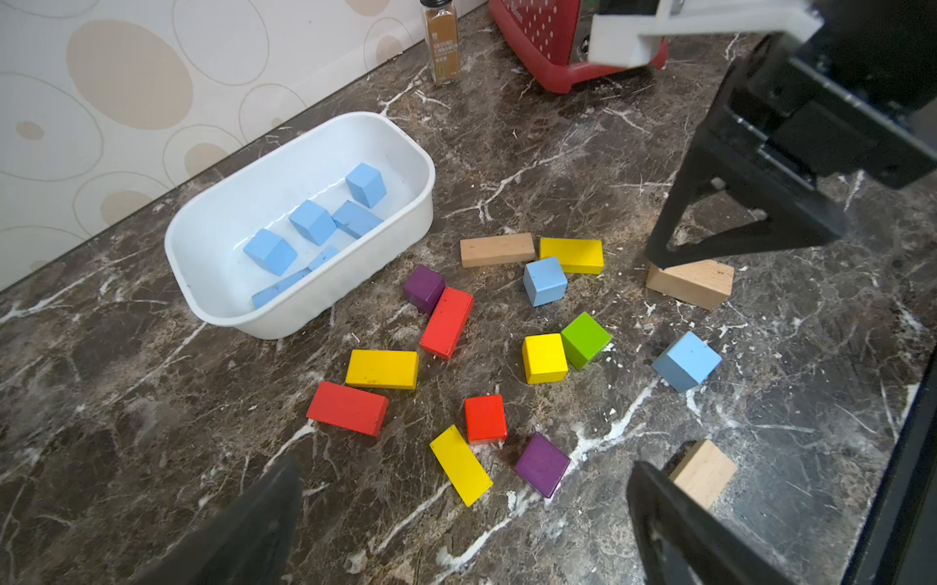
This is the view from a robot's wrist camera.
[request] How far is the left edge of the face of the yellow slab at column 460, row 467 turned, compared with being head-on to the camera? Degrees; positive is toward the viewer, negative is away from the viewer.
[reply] -4
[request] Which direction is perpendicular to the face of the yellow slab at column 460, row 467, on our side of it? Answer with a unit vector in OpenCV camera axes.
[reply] x=-0.06, y=-0.48, z=-0.88
